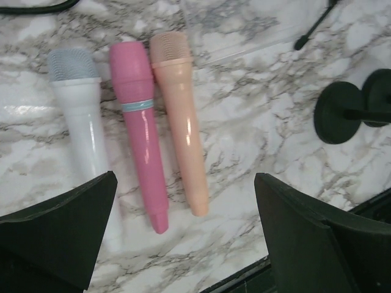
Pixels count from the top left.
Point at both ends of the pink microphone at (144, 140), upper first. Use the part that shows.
(123, 42) and (163, 233)
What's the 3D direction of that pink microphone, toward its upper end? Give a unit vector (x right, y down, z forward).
x=-0.13, y=-0.94, z=-0.33
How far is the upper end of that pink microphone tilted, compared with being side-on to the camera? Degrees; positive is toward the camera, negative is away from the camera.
18
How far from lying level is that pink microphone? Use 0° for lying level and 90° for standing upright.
4°.
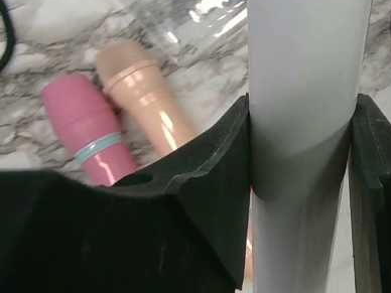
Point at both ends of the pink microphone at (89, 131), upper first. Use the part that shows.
(58, 79) and (119, 180)
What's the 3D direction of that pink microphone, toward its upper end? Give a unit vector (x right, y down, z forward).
x=-0.53, y=-0.85, z=0.04
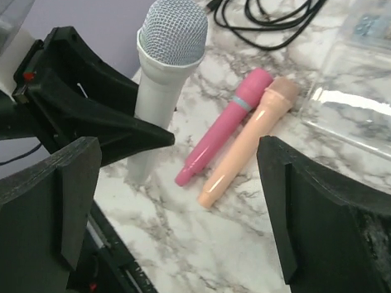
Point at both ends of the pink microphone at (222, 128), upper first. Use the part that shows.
(266, 71) and (178, 185)
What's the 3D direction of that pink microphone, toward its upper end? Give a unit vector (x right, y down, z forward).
x=0.60, y=-0.78, z=-0.17
